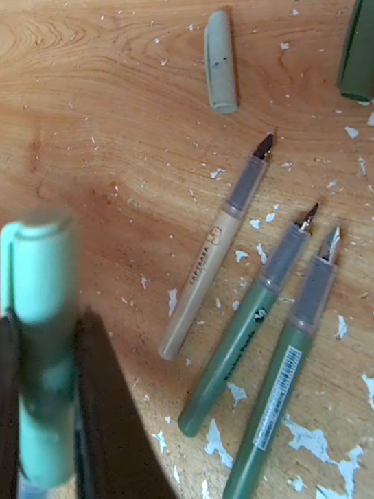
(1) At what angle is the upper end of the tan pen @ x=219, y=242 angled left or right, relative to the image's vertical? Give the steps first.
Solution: Ends: upper x=272, y=133; lower x=163, y=357
Result: right by 26 degrees
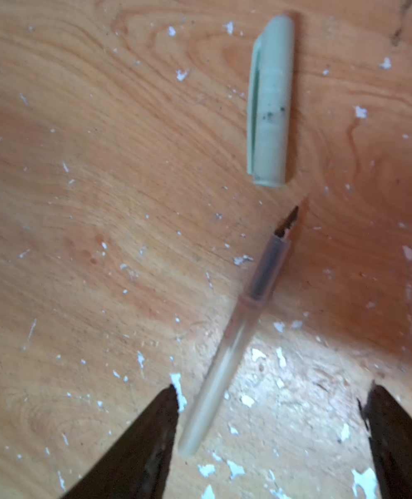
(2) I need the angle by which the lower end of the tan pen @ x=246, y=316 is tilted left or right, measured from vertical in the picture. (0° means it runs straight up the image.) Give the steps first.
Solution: Ends: lower x=182, y=455; upper x=297, y=206
Result: left by 25 degrees
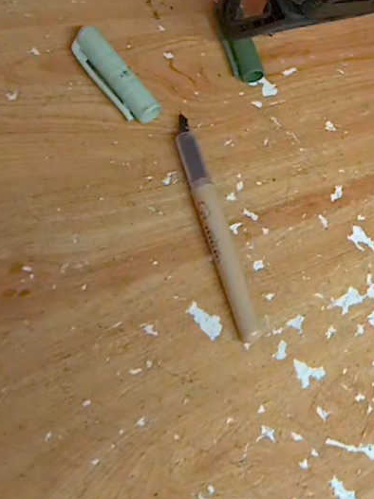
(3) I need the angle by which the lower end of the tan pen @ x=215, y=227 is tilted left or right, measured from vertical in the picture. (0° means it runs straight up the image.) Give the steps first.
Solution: Ends: lower x=252, y=337; upper x=178, y=116
Result: right by 19 degrees
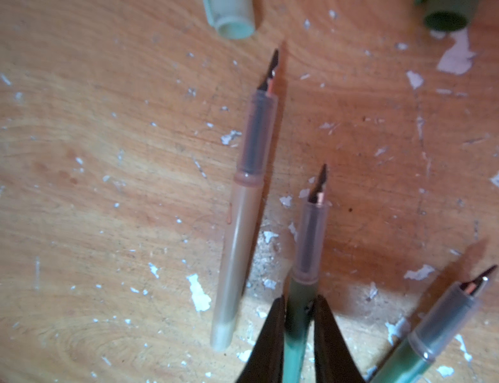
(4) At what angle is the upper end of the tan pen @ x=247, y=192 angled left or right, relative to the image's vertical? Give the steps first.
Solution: Ends: upper x=273, y=48; lower x=218, y=351
Result: right by 10 degrees
